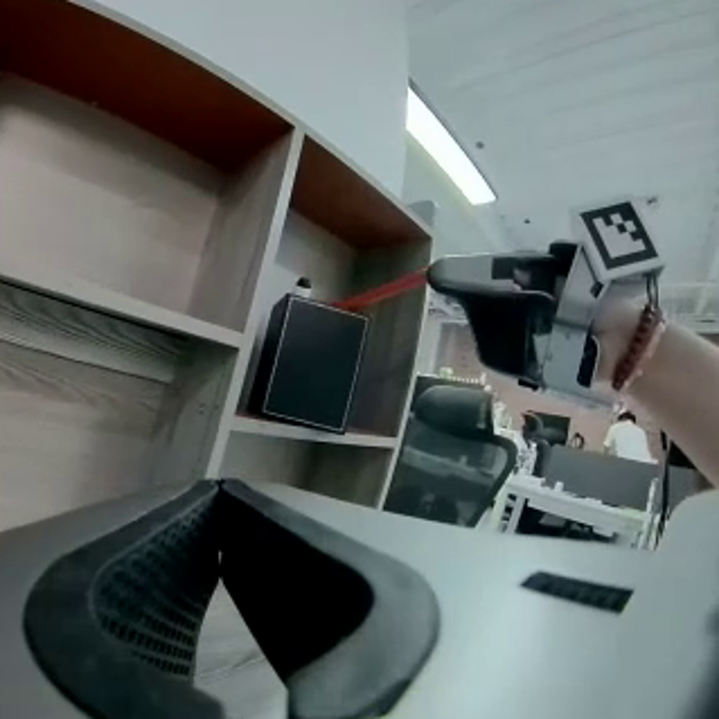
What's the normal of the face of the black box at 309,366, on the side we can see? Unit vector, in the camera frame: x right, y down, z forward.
[0.42, 0.00, -0.91]
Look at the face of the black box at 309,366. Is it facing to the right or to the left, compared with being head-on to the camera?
To the right
